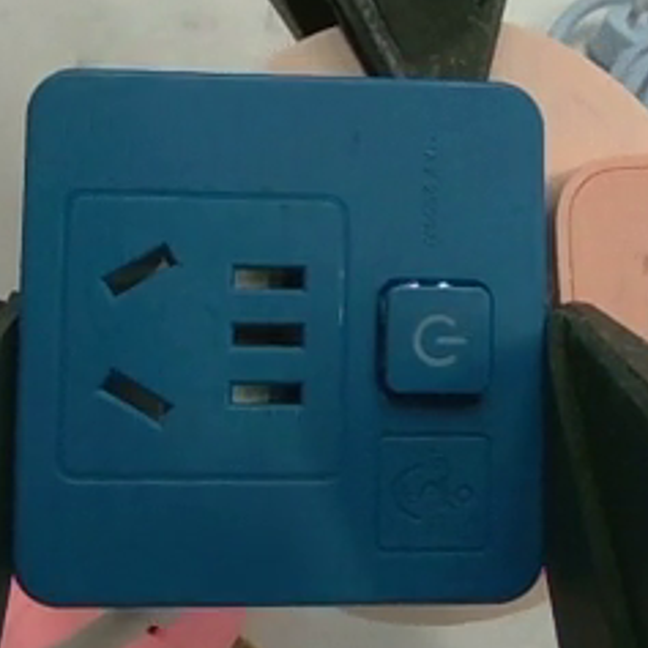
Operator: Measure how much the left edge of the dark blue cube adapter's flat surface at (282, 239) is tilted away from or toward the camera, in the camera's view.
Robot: 4 degrees toward
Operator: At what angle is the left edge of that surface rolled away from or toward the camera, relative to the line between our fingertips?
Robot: 5 degrees toward
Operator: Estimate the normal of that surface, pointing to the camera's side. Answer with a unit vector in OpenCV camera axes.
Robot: [0.10, 0.05, -0.99]
